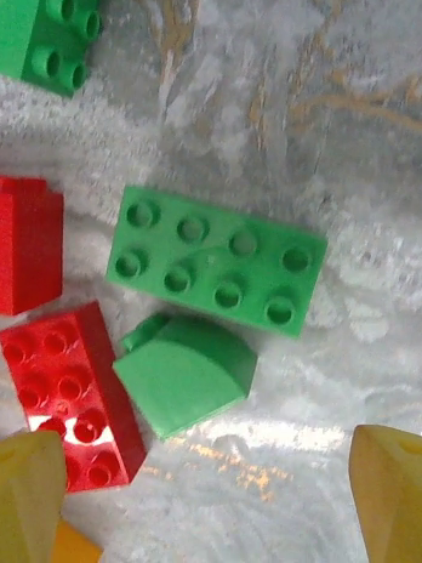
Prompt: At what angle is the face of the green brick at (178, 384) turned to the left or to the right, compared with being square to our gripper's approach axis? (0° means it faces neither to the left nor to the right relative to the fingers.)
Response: Left by 13°

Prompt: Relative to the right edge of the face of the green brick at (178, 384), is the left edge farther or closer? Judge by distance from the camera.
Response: Farther

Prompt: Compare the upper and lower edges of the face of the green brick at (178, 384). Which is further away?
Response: Lower

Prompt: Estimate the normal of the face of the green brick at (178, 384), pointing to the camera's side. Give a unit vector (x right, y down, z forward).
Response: (-0.20, 0.20, -0.96)

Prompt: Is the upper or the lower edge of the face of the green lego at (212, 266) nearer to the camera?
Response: Upper

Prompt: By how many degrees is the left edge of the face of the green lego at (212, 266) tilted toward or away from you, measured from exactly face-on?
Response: Away by 12°

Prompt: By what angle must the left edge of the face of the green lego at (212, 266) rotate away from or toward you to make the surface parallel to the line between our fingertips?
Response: Turn it toward me by 13°

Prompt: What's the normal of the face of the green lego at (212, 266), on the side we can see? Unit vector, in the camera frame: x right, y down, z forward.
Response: (-0.21, 0.19, -0.96)

